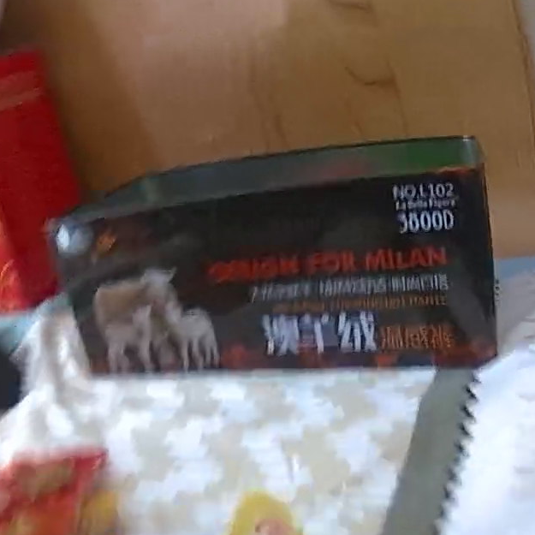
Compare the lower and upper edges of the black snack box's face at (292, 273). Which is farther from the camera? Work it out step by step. Normal (right, down, forward): [-0.24, 0.29, -0.93]
Result: Lower.
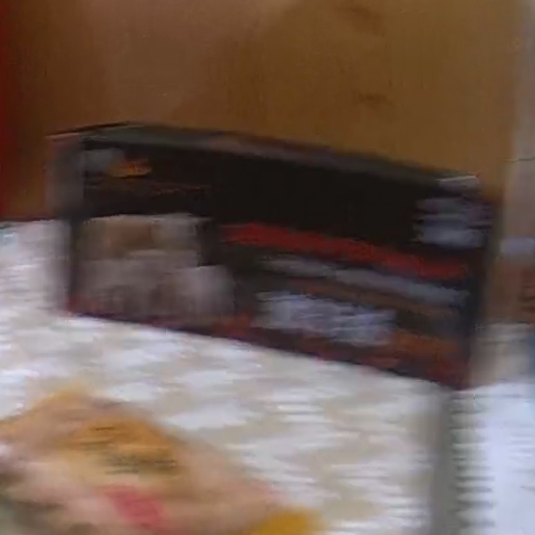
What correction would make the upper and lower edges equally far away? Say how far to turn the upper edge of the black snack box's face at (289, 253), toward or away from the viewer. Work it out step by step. Normal (right, down, forward): [-0.07, 0.19, -0.98]
Result: Turn it 10° away from the viewer.
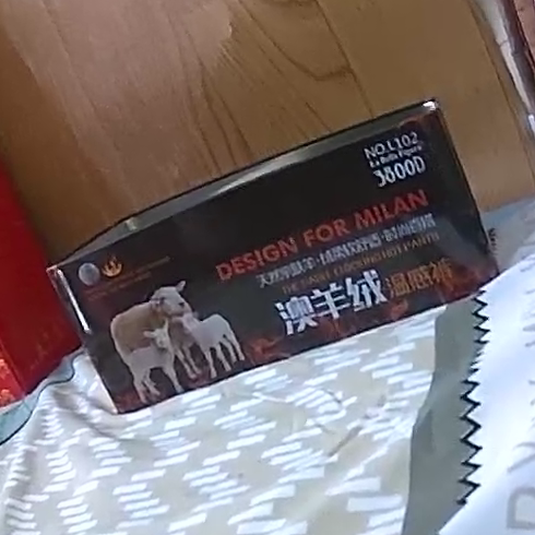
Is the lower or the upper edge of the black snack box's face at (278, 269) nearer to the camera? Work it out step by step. Normal (right, down, forward): [-0.17, 0.26, -0.95]
Result: Upper.
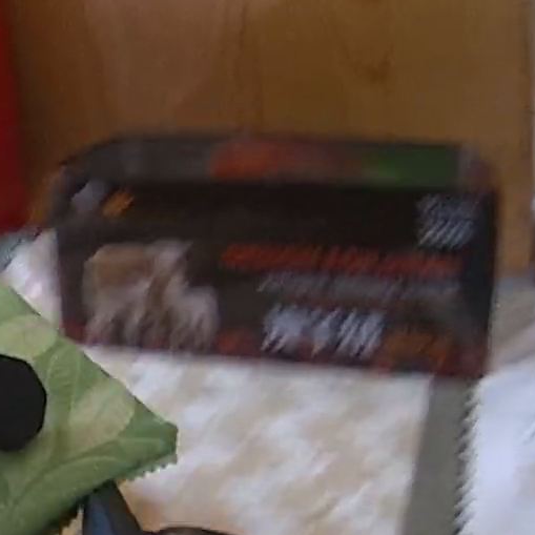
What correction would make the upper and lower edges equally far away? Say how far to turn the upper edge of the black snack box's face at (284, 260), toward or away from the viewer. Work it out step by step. Normal (right, down, forward): [-0.14, 0.28, -0.95]
Result: Turn it 16° away from the viewer.
